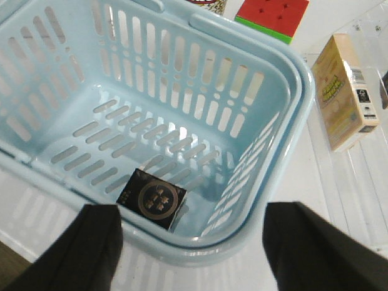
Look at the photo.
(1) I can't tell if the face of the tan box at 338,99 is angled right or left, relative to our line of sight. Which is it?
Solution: left
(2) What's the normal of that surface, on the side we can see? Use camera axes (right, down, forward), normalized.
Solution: (-0.99, 0.01, -0.12)
